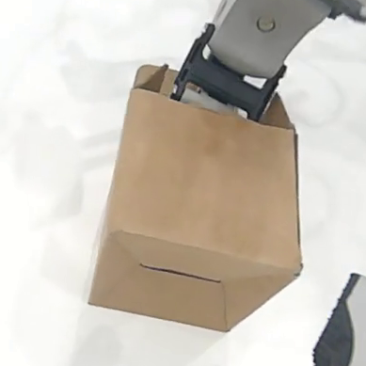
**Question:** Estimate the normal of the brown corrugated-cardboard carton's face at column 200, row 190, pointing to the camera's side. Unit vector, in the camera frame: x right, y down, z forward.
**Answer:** x=0.27, y=-0.59, z=-0.76

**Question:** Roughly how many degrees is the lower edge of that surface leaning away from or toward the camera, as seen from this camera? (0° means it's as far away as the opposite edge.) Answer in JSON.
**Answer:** {"direction": "toward", "degrees": 37}

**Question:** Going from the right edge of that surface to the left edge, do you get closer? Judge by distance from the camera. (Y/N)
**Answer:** Y

